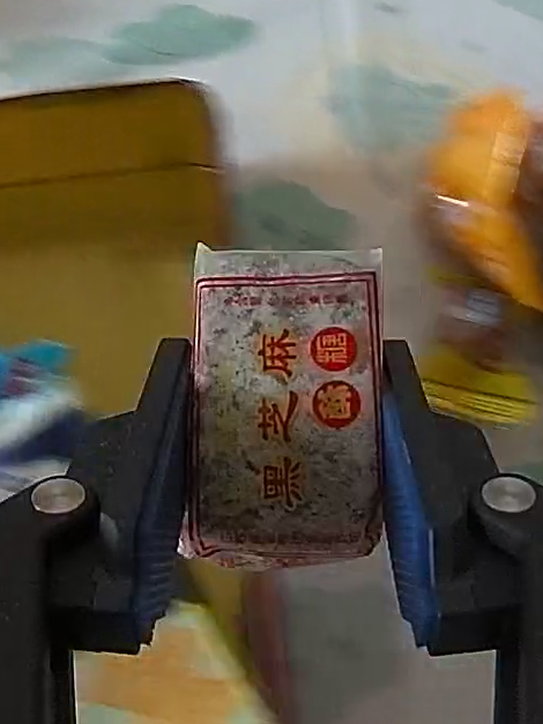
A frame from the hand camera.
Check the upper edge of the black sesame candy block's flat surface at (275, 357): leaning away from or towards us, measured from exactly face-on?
Away from us.
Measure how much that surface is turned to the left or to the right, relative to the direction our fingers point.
To the left by 5°.
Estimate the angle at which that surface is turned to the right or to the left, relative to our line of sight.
To the left by 3°.
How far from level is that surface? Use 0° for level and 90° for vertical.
11°.
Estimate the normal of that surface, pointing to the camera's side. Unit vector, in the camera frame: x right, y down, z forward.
(-0.06, -0.20, -0.98)
